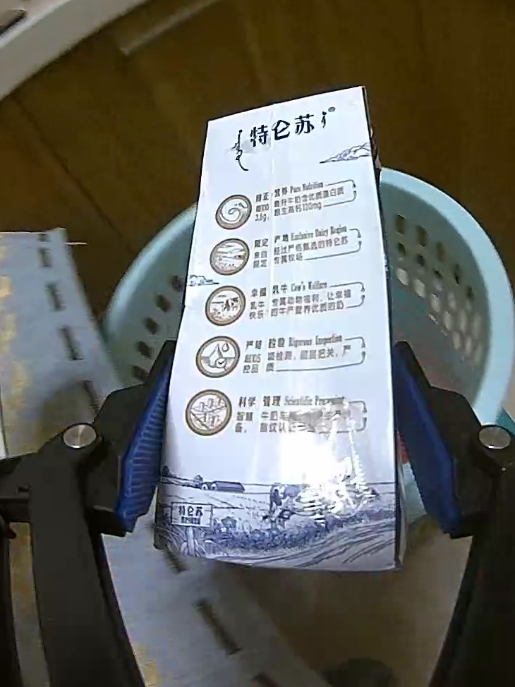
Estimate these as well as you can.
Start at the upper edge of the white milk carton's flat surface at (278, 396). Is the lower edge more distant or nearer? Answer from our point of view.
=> Nearer
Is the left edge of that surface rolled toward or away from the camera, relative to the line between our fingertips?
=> Away from the camera
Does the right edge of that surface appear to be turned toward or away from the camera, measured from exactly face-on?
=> Toward the camera
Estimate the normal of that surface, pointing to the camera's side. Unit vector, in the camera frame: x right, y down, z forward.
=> [-0.37, -0.32, -0.87]
